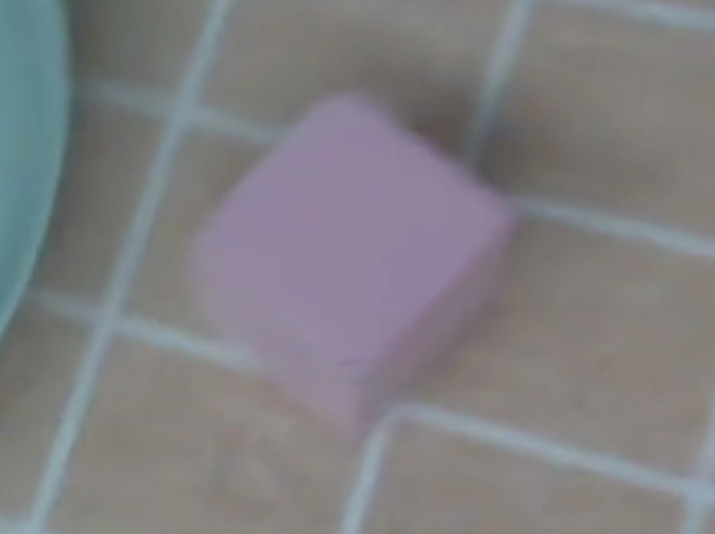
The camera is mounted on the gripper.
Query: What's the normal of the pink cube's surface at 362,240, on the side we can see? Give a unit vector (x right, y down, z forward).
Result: x=0.01, y=-0.34, z=-0.94
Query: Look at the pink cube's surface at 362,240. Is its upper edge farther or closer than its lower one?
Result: Farther
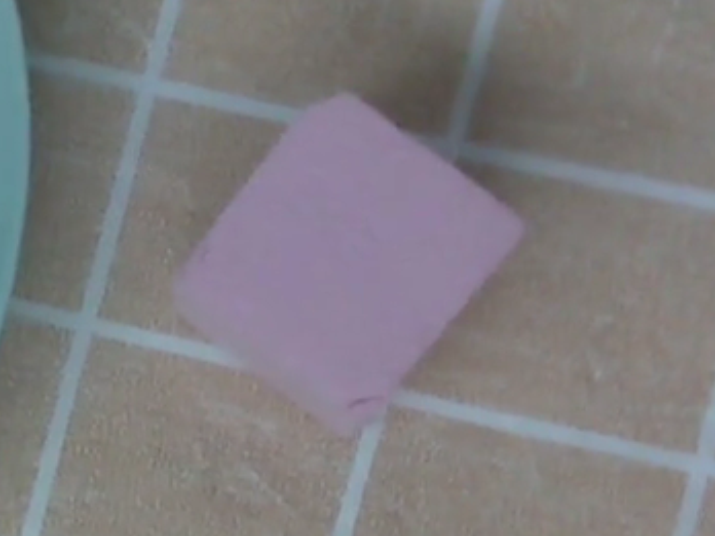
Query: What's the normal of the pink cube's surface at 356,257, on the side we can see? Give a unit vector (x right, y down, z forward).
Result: x=0.05, y=-0.15, z=-0.99
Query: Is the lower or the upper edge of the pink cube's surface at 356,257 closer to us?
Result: The lower edge
